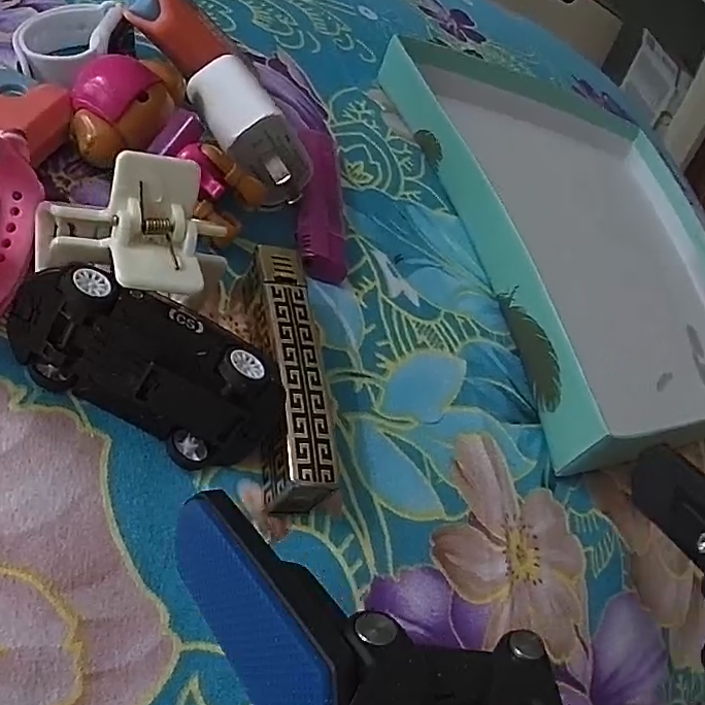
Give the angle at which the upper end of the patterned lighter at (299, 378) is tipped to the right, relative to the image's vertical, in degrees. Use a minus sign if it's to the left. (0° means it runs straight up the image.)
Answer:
-7
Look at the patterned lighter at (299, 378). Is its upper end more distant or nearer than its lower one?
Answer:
More distant
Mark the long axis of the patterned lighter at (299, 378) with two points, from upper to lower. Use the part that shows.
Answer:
(277, 244) and (310, 513)
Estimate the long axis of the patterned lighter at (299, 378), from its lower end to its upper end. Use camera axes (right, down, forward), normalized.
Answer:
[-0.19, -0.84, 0.51]
